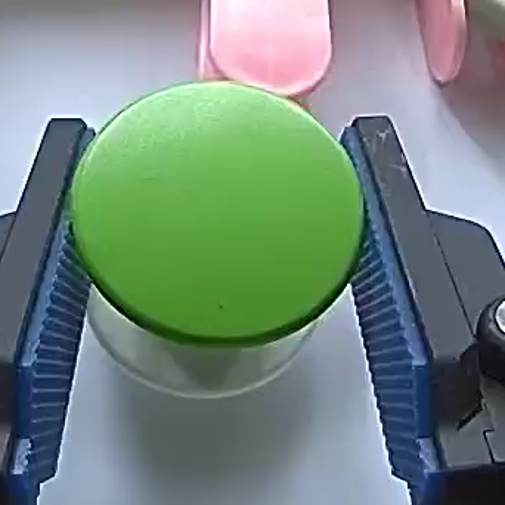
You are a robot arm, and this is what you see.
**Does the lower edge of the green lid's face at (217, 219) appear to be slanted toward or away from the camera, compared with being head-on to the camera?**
Toward the camera

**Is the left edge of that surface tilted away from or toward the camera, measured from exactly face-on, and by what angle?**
Toward the camera by 5°

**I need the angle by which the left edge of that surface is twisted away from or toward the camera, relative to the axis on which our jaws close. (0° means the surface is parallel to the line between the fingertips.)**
Toward the camera by 3°

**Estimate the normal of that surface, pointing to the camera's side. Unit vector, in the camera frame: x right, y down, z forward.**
(0.11, -0.31, -0.94)

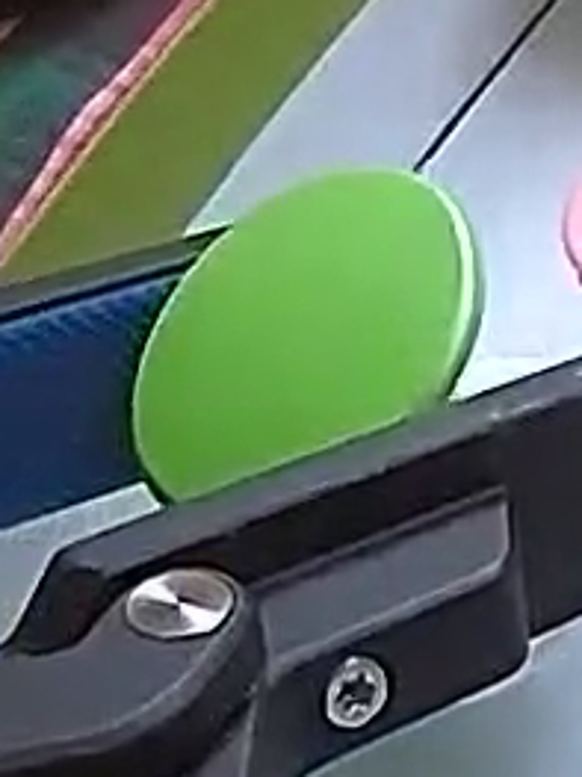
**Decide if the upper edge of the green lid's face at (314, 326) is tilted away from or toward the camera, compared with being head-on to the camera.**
Away from the camera

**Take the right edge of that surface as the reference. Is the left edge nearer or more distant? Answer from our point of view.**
More distant

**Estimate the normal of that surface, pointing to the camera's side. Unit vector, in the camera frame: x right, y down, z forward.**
(-0.54, -0.49, -0.68)

